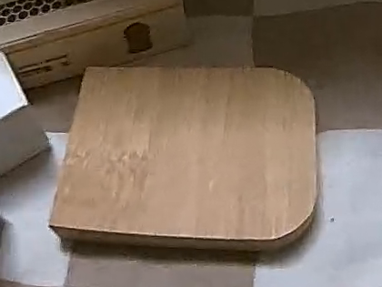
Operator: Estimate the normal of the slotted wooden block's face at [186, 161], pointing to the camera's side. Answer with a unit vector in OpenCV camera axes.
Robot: (-0.14, -0.46, -0.88)
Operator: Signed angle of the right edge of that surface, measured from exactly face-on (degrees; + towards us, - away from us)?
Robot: 9
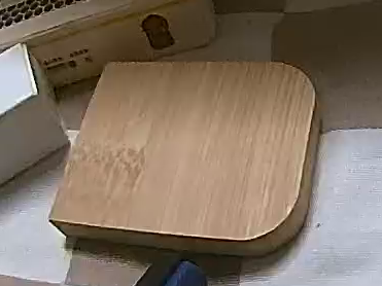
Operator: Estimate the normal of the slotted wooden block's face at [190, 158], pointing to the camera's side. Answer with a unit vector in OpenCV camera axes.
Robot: (-0.34, -0.54, -0.77)
